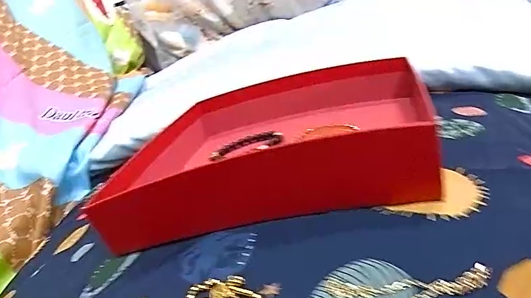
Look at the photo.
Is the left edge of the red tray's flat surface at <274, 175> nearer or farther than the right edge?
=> farther
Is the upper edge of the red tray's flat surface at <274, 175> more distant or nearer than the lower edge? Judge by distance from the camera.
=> nearer
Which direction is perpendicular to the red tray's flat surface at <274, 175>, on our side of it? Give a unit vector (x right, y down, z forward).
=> (-0.20, 0.43, -0.88)
